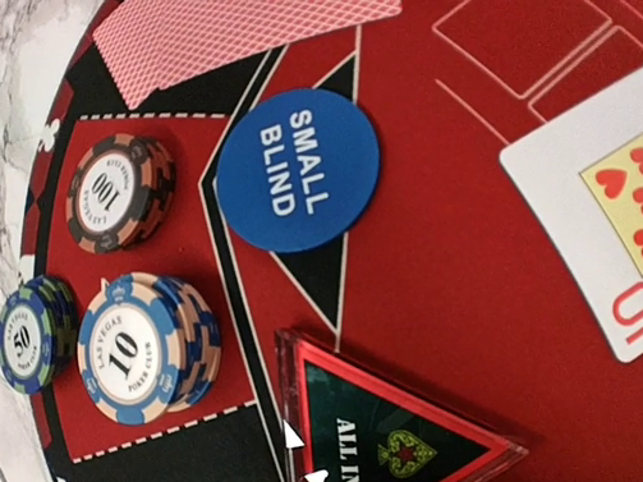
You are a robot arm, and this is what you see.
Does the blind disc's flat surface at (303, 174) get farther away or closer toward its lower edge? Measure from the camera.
closer
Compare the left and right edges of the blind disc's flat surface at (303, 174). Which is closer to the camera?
the right edge
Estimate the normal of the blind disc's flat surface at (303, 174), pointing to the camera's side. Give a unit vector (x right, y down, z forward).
x=-0.29, y=-0.18, z=-0.94
